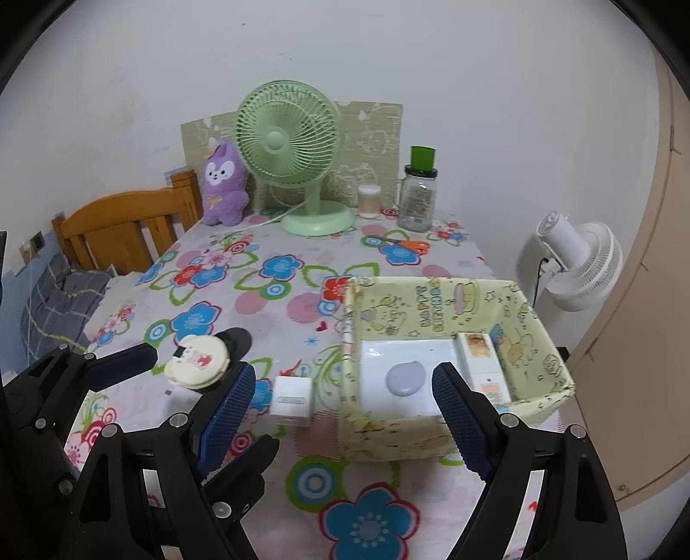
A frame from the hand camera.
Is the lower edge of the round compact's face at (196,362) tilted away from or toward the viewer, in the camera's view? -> Toward the viewer
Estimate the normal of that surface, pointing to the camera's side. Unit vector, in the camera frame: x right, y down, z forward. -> [0.00, -0.81, -0.59]
